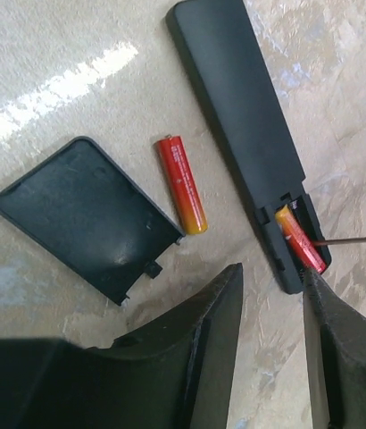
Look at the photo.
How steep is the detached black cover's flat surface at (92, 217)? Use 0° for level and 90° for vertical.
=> 1 degree
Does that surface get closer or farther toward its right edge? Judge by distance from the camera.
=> farther
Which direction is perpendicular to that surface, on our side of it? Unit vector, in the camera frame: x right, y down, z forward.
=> (0.40, 0.05, -0.91)
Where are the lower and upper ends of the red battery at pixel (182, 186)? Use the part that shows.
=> (197, 234) and (168, 136)
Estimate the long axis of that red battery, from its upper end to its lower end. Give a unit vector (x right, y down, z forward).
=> (0.27, 0.95, 0.17)
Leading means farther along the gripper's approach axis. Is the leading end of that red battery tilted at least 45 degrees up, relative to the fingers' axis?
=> yes
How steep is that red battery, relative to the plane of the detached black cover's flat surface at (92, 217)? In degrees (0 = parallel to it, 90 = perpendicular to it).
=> 0 degrees
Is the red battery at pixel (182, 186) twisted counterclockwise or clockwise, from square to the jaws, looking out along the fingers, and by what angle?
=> counterclockwise by 15 degrees
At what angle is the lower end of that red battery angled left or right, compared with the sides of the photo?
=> right by 16 degrees
